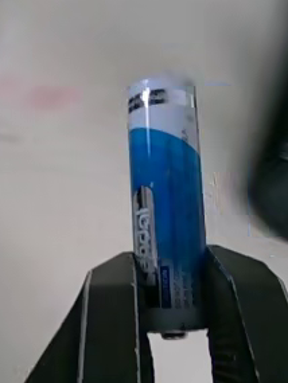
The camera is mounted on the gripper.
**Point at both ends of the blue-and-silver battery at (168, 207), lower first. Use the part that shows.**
(177, 335) and (157, 76)

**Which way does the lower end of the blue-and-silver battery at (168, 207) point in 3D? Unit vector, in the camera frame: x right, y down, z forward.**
x=0.07, y=0.95, z=-0.29

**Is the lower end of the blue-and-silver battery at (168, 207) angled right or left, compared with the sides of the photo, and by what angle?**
right by 4 degrees

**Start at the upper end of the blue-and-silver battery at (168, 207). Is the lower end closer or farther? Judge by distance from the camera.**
closer

